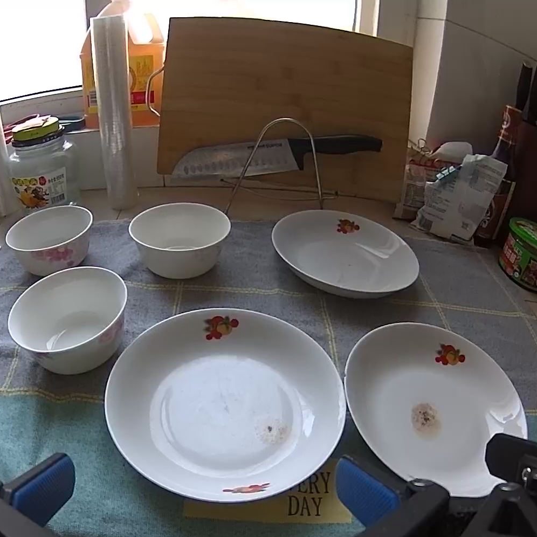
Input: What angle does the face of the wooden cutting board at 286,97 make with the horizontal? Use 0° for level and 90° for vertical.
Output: 68°
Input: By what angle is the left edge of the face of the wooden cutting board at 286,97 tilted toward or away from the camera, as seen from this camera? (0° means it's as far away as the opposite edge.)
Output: toward by 4°
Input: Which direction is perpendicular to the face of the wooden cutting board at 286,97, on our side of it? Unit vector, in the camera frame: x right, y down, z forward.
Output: [0.02, 0.22, -0.98]
